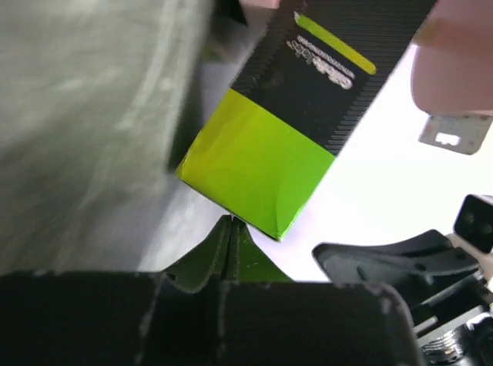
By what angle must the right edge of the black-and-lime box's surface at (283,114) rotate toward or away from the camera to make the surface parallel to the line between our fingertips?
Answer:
0 deg.
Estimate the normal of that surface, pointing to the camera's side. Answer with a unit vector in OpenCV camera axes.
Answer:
x=-0.01, y=0.05, z=-1.00
